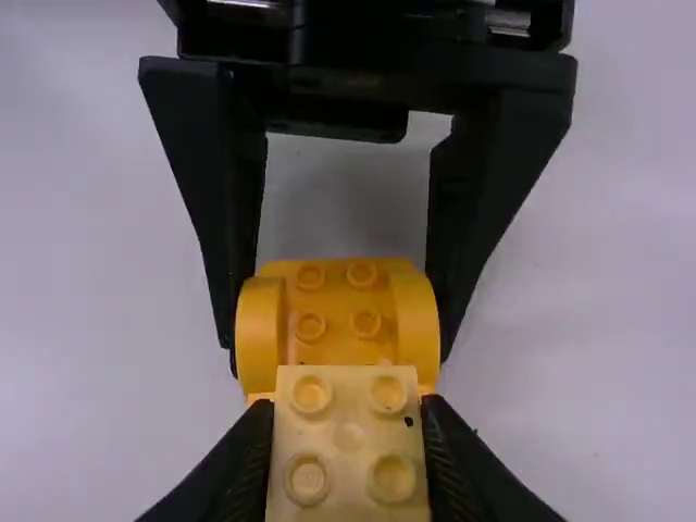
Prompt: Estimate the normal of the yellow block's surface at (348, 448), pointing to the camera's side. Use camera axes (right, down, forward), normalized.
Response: x=0.04, y=-0.56, z=-0.82

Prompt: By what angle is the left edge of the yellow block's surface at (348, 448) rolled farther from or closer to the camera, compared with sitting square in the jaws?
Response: 3 degrees closer

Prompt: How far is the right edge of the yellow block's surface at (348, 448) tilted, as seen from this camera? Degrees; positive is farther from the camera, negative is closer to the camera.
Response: 2

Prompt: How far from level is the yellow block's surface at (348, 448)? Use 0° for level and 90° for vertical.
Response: 5 degrees

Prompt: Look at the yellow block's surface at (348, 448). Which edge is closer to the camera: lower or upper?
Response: lower

